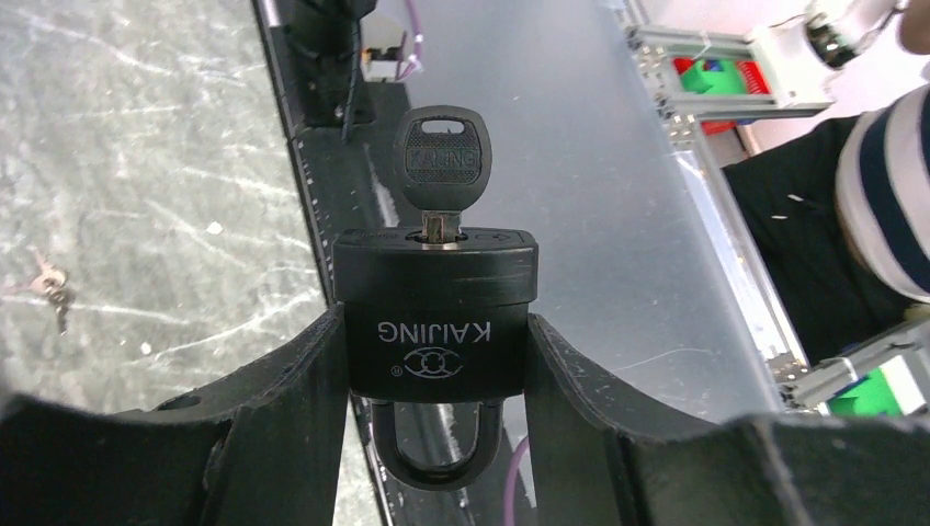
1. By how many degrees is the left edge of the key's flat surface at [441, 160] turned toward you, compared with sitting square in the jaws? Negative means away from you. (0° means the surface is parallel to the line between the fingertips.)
5
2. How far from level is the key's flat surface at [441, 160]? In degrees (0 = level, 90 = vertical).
33 degrees
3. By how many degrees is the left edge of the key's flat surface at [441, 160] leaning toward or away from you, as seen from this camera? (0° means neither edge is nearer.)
2 degrees toward
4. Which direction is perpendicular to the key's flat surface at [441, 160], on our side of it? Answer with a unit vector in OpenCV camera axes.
x=0.08, y=0.15, z=-0.99
